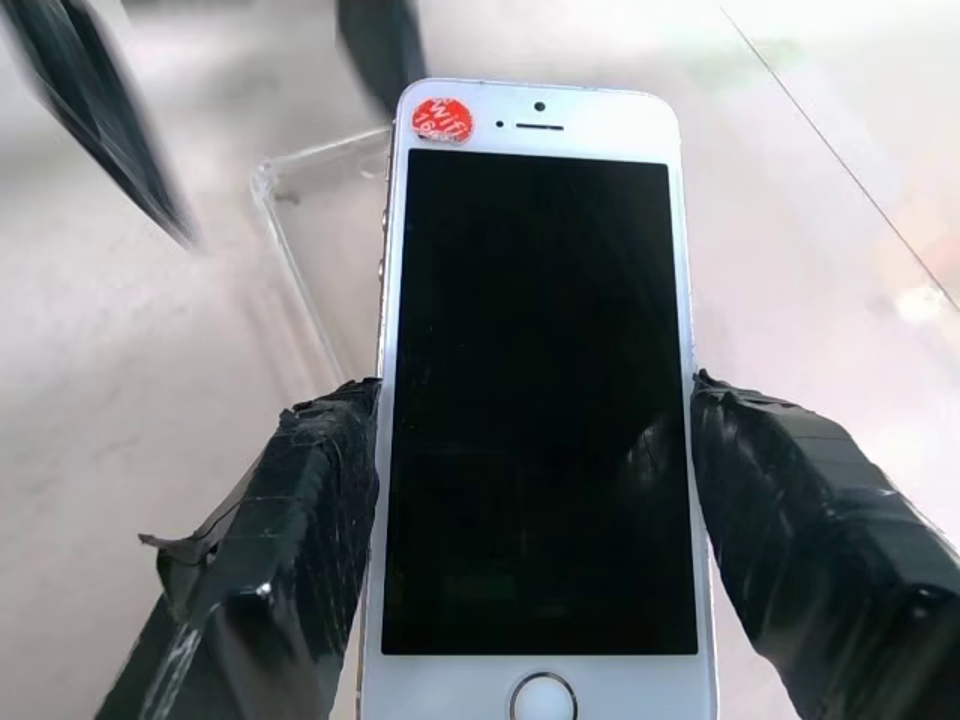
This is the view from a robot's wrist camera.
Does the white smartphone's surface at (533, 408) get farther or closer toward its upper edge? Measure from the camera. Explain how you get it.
Normal (right, down, forward): x=0.06, y=-0.27, z=-0.96
Result: farther
